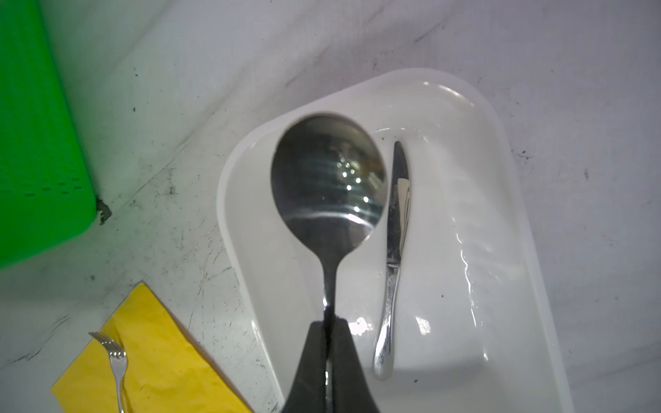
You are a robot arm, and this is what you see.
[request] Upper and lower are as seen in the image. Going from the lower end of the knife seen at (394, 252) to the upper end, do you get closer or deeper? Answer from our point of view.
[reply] closer
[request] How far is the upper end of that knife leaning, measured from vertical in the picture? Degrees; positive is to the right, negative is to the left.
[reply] 5
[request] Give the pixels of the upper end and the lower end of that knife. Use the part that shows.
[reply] (404, 141) and (382, 380)
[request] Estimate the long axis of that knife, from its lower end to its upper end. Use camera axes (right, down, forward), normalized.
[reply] (0.05, -0.98, -0.17)
